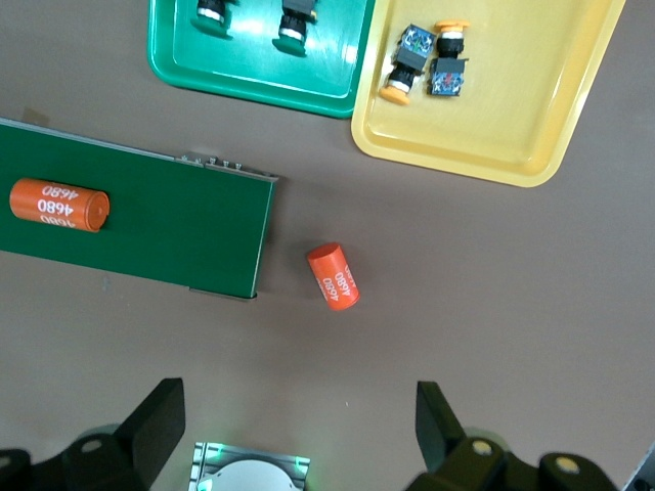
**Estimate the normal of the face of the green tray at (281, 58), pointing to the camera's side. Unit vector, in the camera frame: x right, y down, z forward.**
x=0.02, y=0.33, z=-0.94

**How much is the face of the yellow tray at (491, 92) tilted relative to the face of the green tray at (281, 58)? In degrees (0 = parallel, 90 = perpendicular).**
1 degree

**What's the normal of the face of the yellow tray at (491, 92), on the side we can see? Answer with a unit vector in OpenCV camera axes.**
x=0.01, y=0.35, z=-0.94

